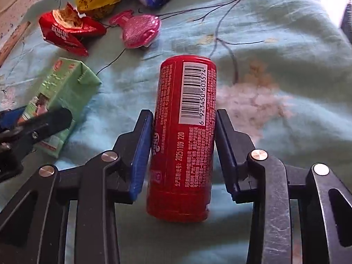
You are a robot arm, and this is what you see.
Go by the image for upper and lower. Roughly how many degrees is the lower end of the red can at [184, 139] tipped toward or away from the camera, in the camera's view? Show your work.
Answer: Ends: lower [178, 222]; upper [189, 54]
Axis, upper to lower (right, down, forward): x=-0.07, y=1.00, z=0.01
Result: away by 3°
